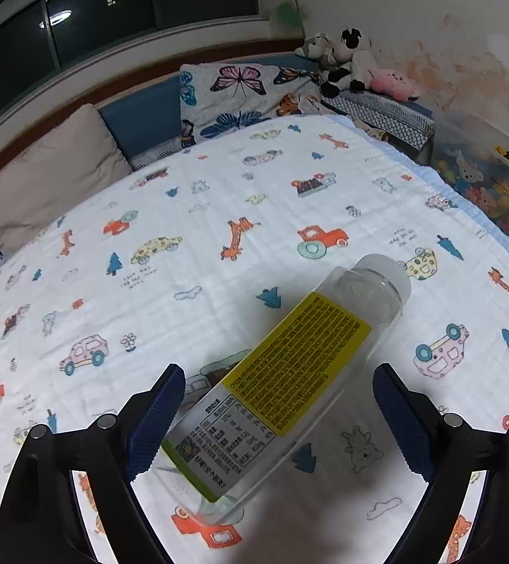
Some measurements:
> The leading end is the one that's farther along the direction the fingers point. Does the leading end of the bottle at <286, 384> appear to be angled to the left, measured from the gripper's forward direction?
No.
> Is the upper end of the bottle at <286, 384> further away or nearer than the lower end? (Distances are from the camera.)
Further away.
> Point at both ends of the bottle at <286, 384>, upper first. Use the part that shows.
<390, 257> and <171, 497>
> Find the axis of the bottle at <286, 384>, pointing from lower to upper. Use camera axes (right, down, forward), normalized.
[0.69, -0.61, 0.38]
